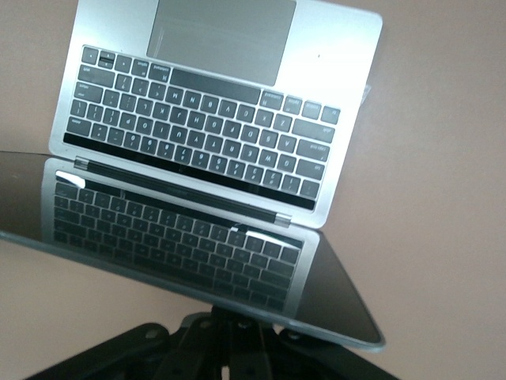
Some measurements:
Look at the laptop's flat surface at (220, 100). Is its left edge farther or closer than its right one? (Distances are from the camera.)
farther
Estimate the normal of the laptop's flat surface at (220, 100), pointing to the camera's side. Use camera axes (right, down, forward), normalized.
x=-0.10, y=0.06, z=-0.99
